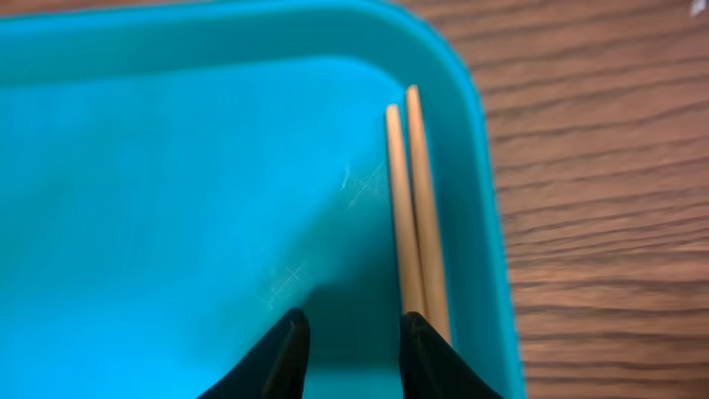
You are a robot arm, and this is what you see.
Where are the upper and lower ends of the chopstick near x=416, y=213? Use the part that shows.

x=403, y=87 and x=428, y=344

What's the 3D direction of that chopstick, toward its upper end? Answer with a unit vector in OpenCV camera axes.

x=-0.07, y=-0.99, z=0.15

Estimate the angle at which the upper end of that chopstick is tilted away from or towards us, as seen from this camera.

away by 7 degrees

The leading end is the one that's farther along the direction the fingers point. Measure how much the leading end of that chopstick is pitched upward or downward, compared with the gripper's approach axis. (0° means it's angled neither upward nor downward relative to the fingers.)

up by 55 degrees

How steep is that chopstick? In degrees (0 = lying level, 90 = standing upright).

2 degrees

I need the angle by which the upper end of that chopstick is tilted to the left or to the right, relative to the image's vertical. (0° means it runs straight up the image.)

left by 6 degrees

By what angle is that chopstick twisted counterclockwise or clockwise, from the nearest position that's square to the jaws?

CCW by 6 degrees

